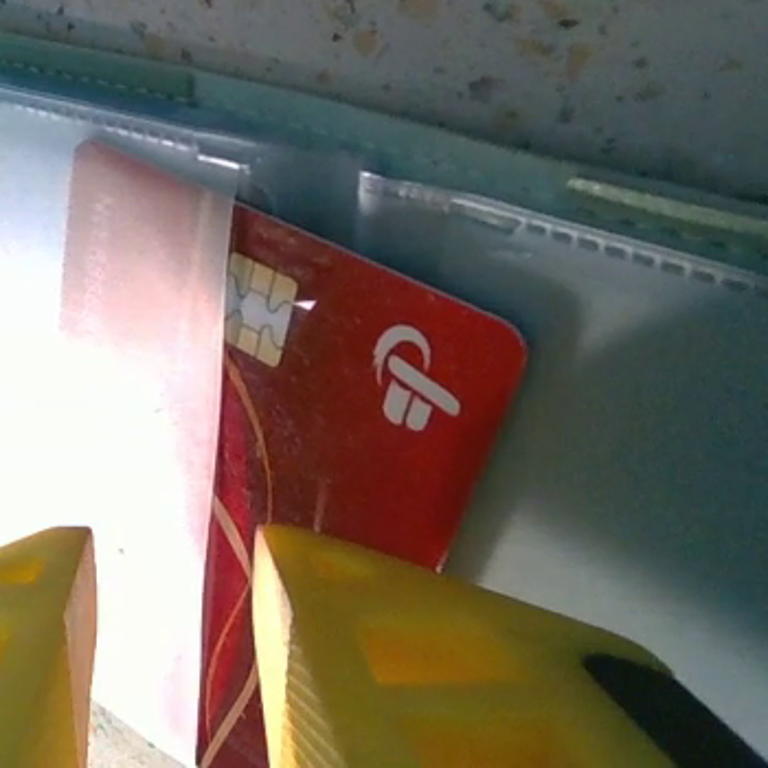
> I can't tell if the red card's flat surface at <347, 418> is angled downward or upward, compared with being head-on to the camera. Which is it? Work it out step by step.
Normal (right, down, forward): [-0.44, 0.39, -0.81]
Result: down
